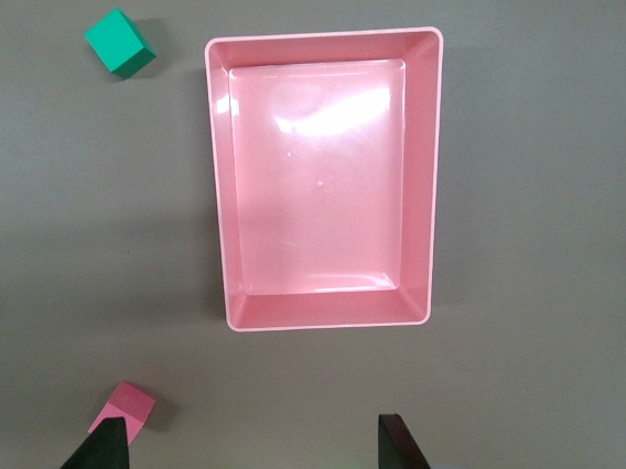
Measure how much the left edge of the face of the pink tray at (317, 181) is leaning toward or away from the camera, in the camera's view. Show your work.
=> Normal (right, down, forward): (0.05, 0.21, -0.98)
Result: 3° toward
